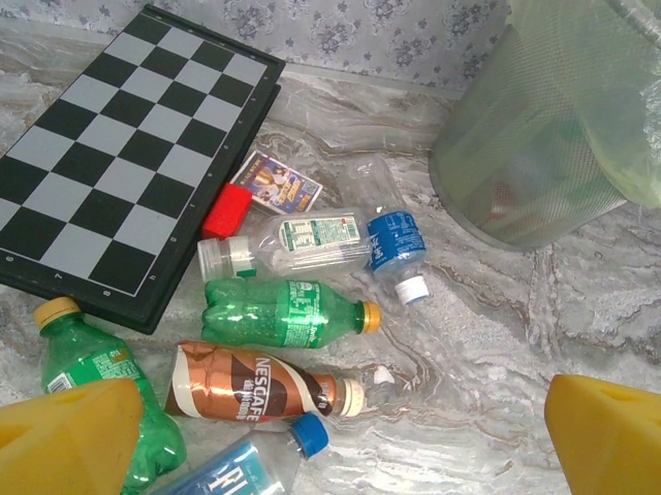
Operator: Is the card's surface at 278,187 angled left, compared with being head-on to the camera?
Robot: No.
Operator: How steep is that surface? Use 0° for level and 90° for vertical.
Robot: 1°.
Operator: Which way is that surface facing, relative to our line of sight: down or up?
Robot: Up.
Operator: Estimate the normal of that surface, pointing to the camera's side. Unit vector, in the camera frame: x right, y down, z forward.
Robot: (0.27, -0.43, -0.86)
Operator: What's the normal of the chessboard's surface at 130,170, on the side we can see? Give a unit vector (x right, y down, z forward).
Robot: (0.25, -0.44, -0.86)
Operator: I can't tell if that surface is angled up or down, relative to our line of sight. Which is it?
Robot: Up.
